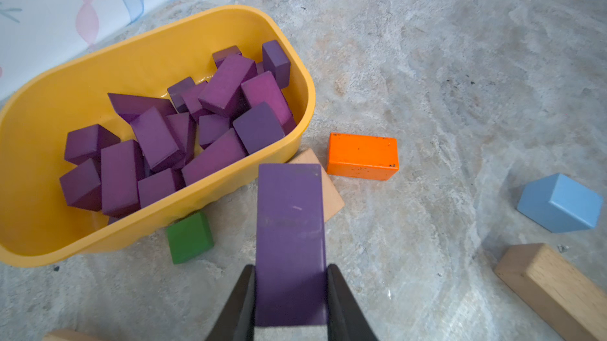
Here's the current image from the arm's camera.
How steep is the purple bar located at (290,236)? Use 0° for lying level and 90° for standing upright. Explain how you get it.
Ends: upper (289,164); lower (290,326)
Axis, lower to upper (right, down, forward): [-0.03, -0.98, 0.21]
Up: [0.01, -0.33, -0.94]
Result: 7 degrees.
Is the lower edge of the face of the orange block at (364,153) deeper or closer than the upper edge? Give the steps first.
Normal (right, down, forward): [0.02, -0.33, -0.95]
Result: Closer.
